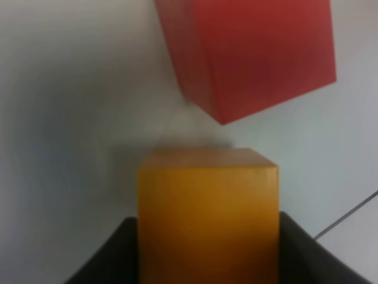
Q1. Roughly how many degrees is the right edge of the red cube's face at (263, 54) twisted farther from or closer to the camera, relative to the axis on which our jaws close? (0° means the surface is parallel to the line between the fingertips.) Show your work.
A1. Normal (right, down, forward): x=0.29, y=0.30, z=-0.91
Line between the fingertips: x=1.00, y=-0.01, z=0.00
Result: farther from the camera by 16 degrees

